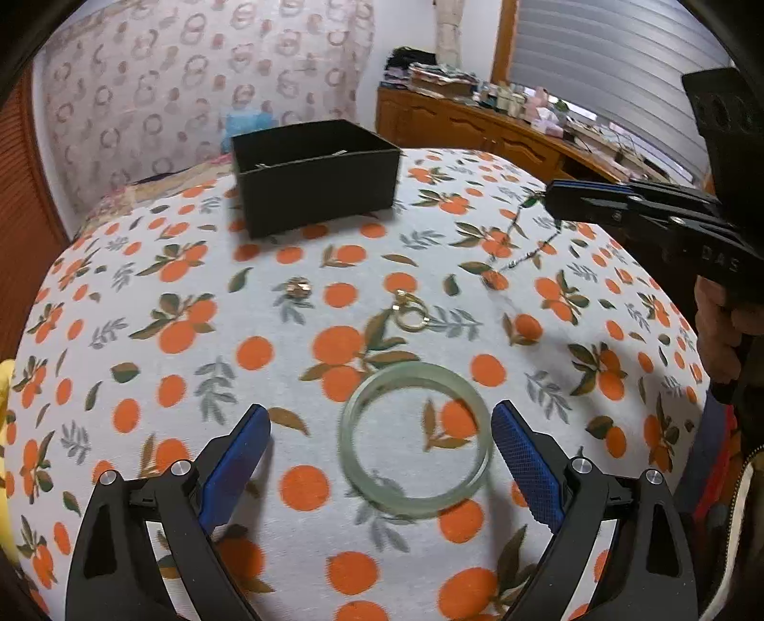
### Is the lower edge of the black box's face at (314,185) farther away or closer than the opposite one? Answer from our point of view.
farther away

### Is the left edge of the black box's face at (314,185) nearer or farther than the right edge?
nearer

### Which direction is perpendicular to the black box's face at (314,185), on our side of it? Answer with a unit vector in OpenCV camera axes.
(0.47, 0.71, -0.53)

